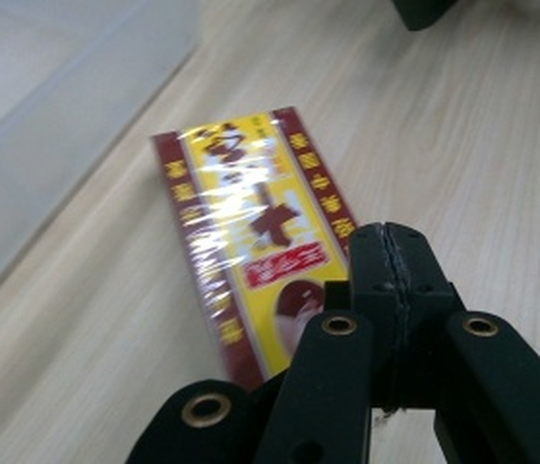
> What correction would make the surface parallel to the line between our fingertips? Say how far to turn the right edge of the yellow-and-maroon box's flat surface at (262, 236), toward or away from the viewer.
turn it toward the viewer by 9 deg
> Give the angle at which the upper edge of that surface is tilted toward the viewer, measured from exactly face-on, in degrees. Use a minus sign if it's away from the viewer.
-31
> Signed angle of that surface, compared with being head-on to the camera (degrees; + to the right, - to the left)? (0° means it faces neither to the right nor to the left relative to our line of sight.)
-1
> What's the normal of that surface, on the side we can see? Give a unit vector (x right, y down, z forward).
x=0.00, y=-0.52, z=-0.85
